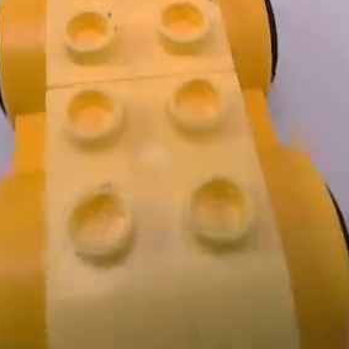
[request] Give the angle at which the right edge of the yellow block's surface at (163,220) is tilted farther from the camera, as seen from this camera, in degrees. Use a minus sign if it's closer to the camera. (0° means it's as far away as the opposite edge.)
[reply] -1
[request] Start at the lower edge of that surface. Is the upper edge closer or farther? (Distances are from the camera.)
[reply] farther
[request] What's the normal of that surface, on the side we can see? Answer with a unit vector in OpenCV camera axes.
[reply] x=0.00, y=-0.33, z=-0.94
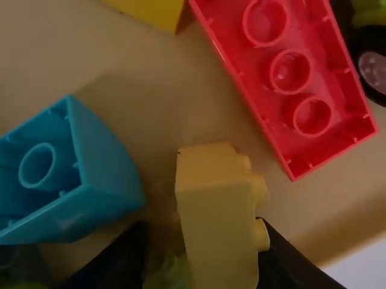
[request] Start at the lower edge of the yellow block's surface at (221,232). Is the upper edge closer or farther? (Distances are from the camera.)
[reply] closer
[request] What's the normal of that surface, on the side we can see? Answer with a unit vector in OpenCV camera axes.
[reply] x=0.00, y=0.26, z=-0.96
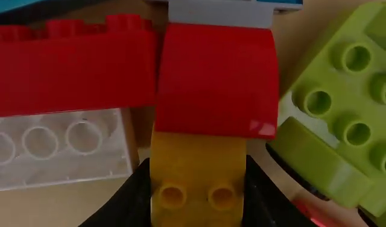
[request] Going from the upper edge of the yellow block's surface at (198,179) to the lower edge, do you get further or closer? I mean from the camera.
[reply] further
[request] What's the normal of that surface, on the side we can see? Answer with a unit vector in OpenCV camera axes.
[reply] x=-0.02, y=0.18, z=-0.98
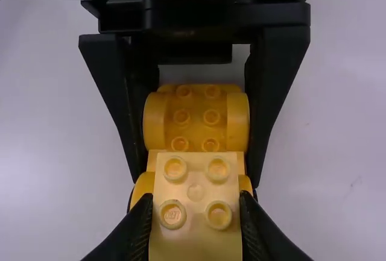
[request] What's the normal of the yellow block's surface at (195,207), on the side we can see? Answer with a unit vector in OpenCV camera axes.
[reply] x=-0.06, y=-0.34, z=-0.94
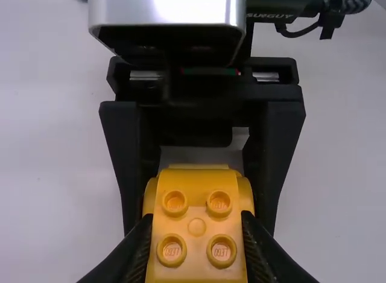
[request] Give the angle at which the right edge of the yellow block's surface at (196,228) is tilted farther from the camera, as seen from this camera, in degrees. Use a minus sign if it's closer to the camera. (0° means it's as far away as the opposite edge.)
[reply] 2
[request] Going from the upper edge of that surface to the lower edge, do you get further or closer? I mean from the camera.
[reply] closer
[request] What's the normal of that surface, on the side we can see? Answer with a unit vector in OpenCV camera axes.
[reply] x=0.02, y=-0.54, z=-0.84
